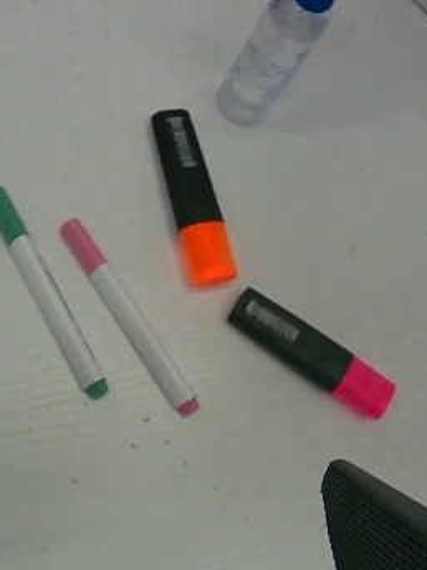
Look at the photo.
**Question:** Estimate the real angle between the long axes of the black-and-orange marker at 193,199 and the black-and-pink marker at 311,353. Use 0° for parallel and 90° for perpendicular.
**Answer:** 44 degrees.

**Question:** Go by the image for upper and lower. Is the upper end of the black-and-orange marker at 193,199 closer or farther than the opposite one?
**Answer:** Farther.

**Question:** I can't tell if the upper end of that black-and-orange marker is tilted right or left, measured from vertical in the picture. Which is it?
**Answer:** Left.

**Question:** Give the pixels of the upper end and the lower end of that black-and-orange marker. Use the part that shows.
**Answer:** 168,108 and 215,284

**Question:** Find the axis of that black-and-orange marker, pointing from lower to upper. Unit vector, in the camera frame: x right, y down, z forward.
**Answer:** x=-0.26, y=-0.93, z=0.28

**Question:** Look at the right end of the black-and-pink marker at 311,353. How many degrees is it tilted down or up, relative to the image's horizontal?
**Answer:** 35 degrees down.

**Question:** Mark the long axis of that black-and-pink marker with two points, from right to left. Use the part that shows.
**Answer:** 389,407 and 236,301

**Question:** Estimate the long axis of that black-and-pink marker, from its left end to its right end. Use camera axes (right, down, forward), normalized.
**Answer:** x=0.82, y=0.56, z=0.04

